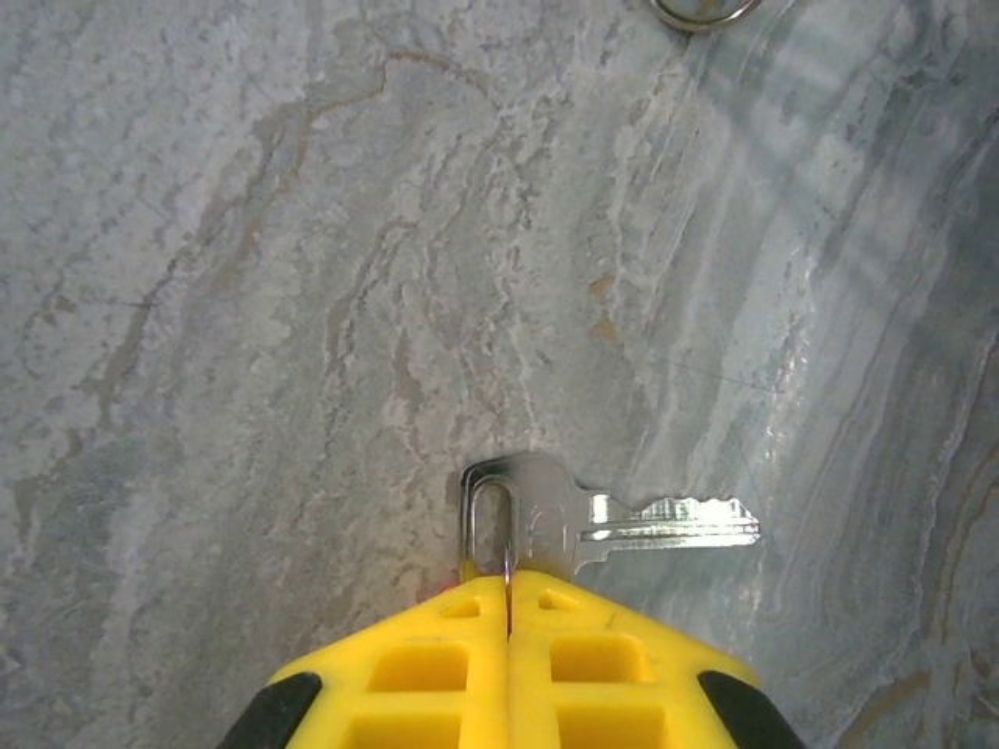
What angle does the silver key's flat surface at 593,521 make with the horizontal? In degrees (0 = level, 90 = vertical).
1 degree
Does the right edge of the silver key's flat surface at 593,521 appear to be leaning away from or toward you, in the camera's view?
away
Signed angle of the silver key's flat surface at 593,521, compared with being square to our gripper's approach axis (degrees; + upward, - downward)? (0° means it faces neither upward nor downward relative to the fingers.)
26
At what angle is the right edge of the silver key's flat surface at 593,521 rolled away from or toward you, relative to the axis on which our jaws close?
away by 6 degrees
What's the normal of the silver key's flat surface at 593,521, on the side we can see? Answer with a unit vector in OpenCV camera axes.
(0.09, -0.02, -1.00)
